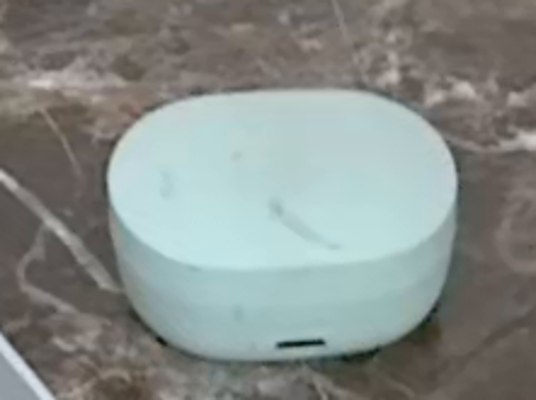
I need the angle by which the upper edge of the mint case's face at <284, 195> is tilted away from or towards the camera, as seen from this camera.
Away by 48 deg.
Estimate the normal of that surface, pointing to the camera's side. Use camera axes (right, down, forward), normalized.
[0.03, -0.74, -0.68]
